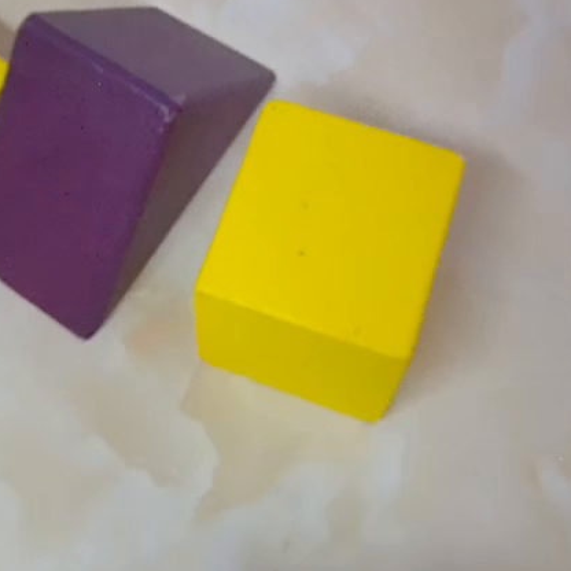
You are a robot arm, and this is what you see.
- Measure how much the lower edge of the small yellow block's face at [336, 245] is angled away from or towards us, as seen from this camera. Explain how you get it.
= Normal (right, down, forward): x=0.03, y=-0.37, z=-0.93
Result: 24 deg towards us.
